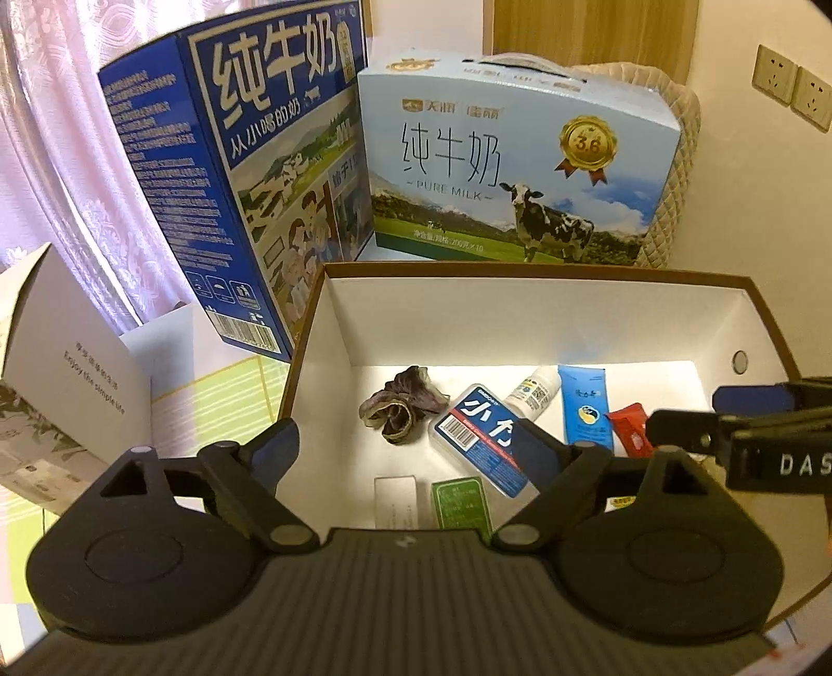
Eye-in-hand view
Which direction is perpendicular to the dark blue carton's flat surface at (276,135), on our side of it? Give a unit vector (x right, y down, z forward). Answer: x=0.95, y=0.23, z=-0.21
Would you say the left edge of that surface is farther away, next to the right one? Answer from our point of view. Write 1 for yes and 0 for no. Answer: 0
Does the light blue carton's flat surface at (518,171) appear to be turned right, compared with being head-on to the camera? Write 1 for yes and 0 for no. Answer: 0
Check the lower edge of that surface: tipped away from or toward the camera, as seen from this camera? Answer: away from the camera
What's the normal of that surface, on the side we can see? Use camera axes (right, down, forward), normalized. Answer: x=-0.38, y=0.72, z=-0.58
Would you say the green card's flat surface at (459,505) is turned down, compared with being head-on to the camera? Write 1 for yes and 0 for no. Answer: 0
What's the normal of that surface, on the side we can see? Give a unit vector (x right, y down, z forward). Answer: x=-0.06, y=-0.61, z=-0.79
